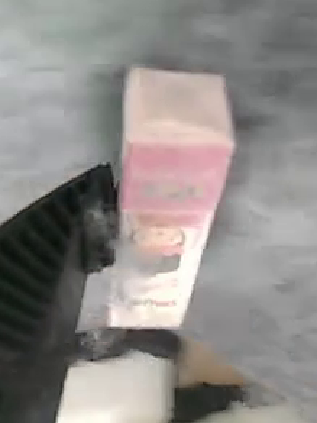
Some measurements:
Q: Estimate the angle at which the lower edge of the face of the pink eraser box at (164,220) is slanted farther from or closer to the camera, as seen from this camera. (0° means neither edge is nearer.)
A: 55 degrees farther
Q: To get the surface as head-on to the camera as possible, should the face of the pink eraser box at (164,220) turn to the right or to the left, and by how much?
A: 0 degrees
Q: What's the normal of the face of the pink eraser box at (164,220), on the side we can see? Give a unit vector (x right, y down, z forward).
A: [-0.01, 0.81, -0.58]
